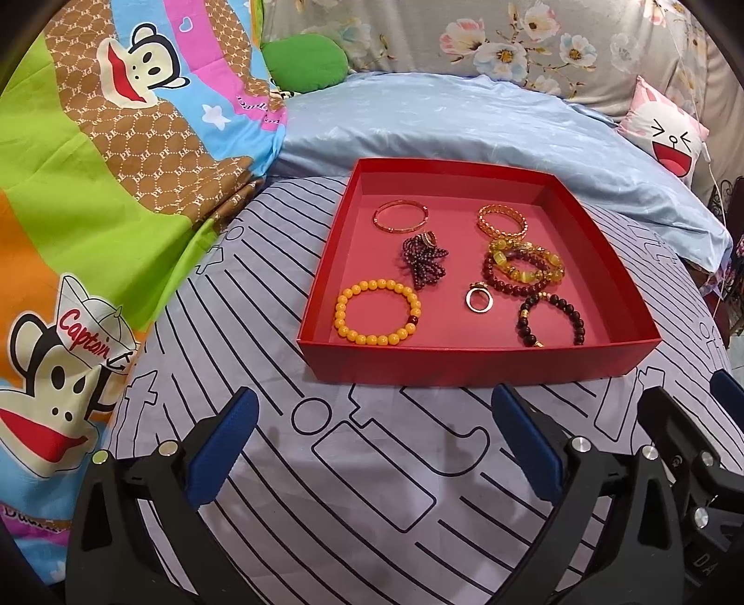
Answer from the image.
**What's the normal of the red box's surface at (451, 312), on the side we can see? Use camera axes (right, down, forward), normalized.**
x=-0.06, y=-0.64, z=-0.77

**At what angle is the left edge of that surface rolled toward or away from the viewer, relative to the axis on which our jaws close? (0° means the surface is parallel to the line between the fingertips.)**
4° away

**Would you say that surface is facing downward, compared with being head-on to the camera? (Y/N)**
N

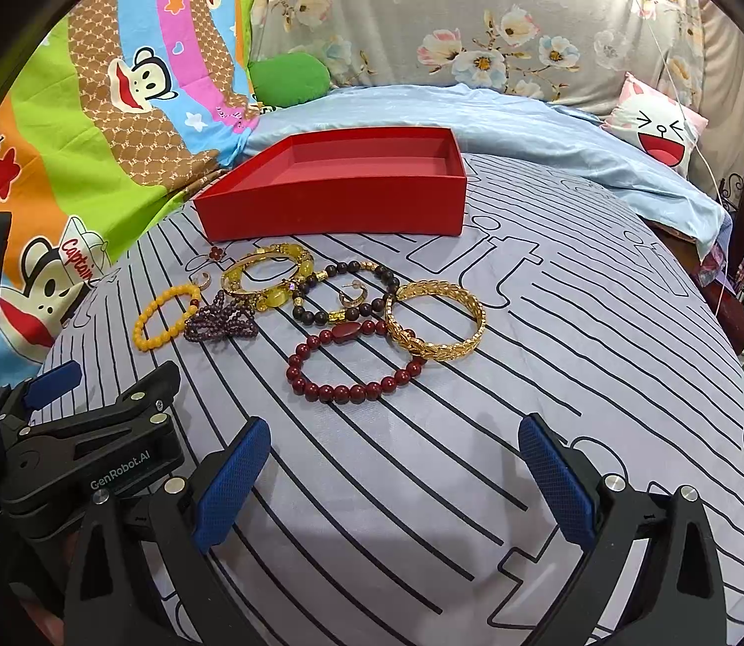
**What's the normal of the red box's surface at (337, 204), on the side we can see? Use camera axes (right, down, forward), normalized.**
x=-0.12, y=0.75, z=-0.65

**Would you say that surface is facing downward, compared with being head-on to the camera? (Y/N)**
Y

